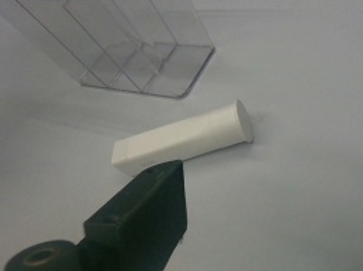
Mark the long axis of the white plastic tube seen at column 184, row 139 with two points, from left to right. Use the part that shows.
column 111, row 161 and column 250, row 120
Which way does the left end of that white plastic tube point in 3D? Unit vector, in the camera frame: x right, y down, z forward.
x=-0.86, y=0.28, z=0.42
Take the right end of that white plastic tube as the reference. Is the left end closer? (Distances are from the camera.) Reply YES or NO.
NO
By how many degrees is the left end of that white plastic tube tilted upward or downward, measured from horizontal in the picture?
17 degrees down
